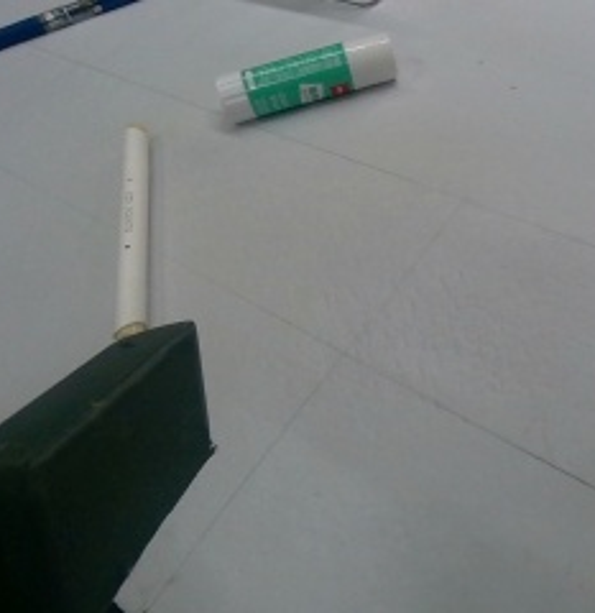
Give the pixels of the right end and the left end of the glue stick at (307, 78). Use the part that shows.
(393, 53) and (220, 105)
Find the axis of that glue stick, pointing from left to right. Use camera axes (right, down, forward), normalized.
(0.94, -0.31, -0.16)
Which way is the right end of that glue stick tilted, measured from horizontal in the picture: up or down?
up
